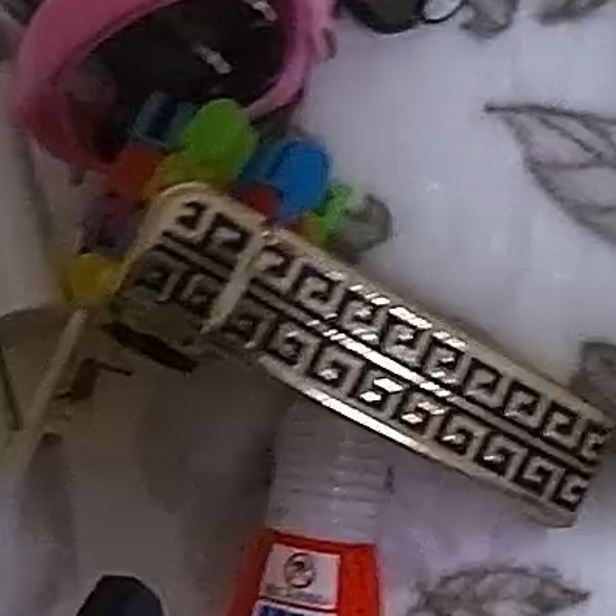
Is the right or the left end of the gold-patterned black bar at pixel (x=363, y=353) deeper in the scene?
the right end
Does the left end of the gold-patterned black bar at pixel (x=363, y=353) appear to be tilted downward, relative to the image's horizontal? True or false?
false
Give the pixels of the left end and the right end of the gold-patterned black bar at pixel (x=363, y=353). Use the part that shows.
(x=132, y=225) and (x=596, y=478)
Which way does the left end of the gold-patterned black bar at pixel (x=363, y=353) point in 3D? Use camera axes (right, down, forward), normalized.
x=-0.87, y=-0.48, z=-0.14
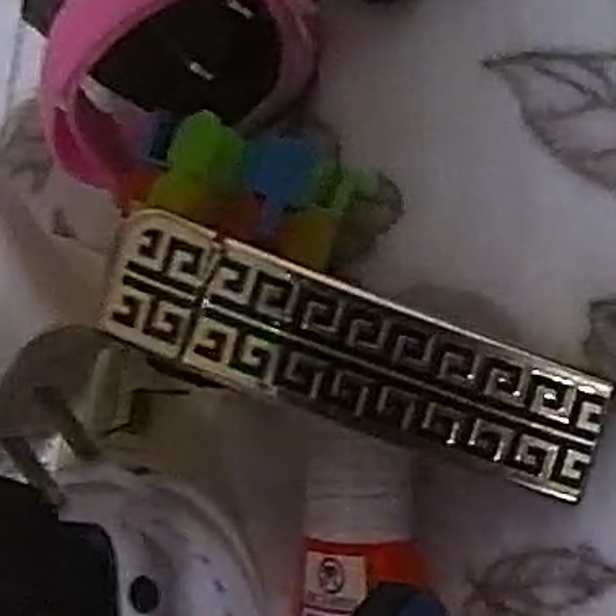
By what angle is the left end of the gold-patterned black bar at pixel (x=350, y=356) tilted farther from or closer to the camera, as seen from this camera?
farther from the camera by 3 degrees
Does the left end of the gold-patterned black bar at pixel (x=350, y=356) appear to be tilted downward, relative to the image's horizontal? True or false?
false
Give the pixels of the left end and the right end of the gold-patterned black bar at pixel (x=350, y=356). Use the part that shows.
(x=108, y=262) and (x=599, y=441)
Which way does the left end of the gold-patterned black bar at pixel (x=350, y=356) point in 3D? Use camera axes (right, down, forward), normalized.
x=-0.94, y=-0.33, z=0.11
